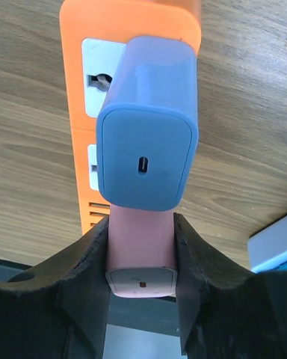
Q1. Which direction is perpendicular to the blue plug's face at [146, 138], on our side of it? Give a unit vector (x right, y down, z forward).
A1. x=-0.10, y=0.67, z=-0.73

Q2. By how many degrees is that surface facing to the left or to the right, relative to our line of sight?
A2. 6 degrees to the left

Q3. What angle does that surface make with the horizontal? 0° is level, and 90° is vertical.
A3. 5 degrees

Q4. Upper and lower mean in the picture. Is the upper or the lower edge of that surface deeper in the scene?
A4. The lower edge

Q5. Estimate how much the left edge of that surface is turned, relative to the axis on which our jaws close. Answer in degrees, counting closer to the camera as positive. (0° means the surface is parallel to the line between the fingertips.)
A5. -4

